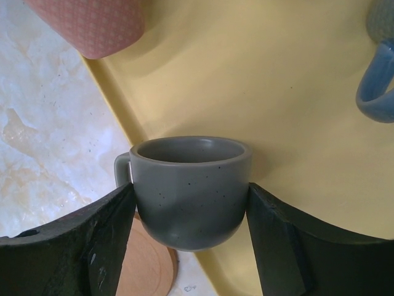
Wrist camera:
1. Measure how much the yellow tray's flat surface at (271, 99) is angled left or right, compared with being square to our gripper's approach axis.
left by 14°
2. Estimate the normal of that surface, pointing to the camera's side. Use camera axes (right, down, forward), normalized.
(-0.18, 0.18, -0.97)
